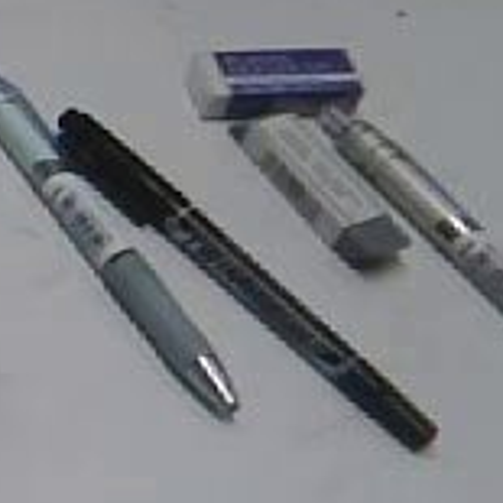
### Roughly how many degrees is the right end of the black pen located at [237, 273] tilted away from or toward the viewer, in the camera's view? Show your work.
Ends: right [428, 440]; left [59, 118]
Axis, left to right (right, down, forward): [0.71, 0.66, -0.25]
Result: 14° toward the viewer.

